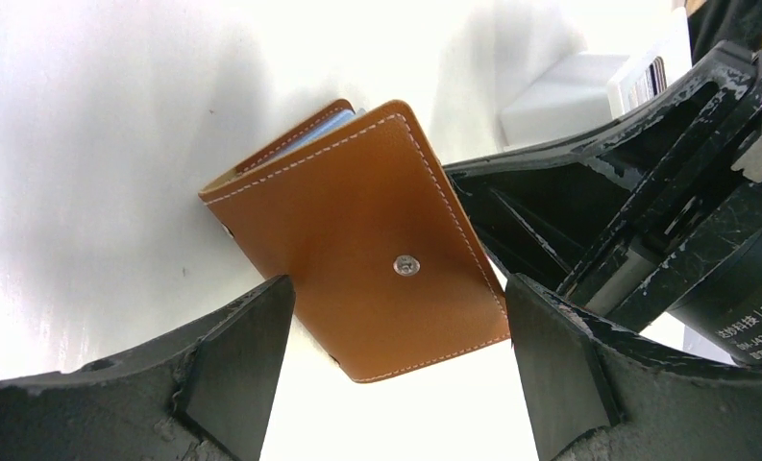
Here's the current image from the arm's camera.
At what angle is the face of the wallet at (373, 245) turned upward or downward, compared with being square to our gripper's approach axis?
24 degrees up

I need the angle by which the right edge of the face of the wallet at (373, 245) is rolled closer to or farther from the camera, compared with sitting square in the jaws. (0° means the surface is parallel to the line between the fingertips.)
1 degree closer

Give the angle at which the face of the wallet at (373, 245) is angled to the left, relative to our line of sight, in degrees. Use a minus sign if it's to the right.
5

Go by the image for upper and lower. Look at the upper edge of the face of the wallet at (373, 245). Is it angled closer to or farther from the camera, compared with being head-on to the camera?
Closer

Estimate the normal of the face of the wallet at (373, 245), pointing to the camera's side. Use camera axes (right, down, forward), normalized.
x=-0.06, y=0.45, z=-0.89

